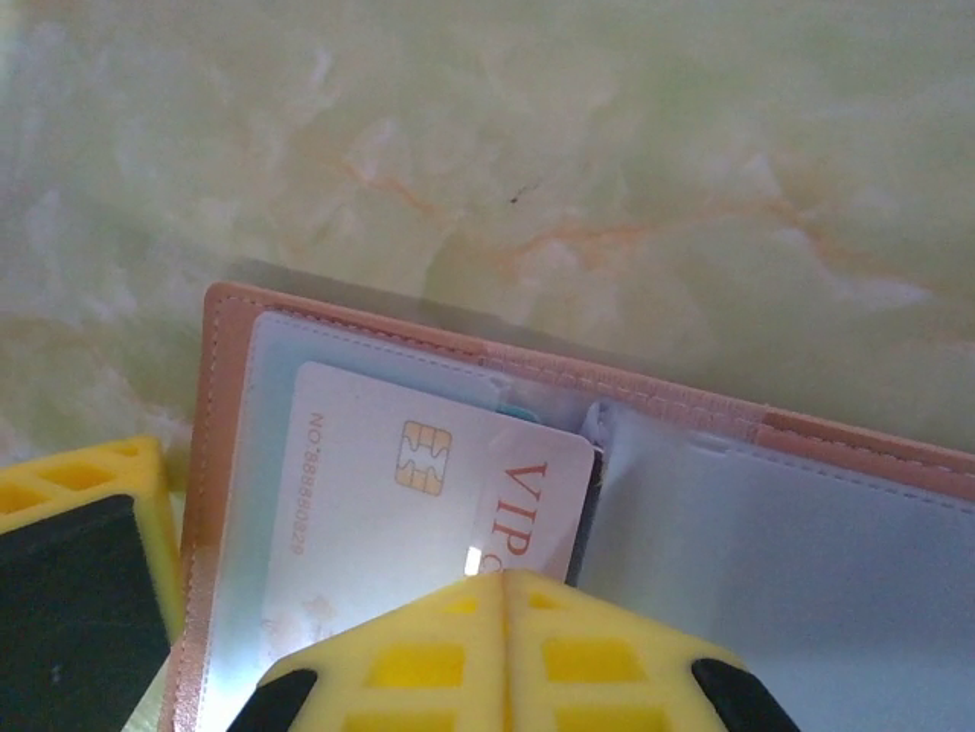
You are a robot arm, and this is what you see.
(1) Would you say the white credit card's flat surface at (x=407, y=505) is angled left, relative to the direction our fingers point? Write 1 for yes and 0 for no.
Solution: 1
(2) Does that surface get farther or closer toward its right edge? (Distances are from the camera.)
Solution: closer
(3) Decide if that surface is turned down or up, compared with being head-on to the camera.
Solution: down
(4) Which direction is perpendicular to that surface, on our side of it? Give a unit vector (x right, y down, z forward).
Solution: (-0.35, 0.07, -0.93)
